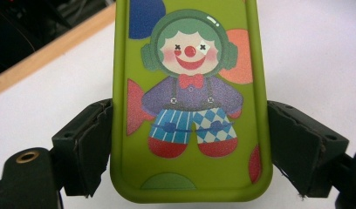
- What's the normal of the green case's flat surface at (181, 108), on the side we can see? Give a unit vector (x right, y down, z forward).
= x=0.05, y=-0.16, z=-0.99
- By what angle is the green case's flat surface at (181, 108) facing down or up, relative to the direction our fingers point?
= 27° up.
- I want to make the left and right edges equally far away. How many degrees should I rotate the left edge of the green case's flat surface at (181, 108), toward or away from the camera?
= Turn it 4° away from the camera.
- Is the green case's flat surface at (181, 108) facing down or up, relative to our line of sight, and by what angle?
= 8° up.
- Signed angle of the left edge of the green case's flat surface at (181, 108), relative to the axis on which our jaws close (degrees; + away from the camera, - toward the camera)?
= -1
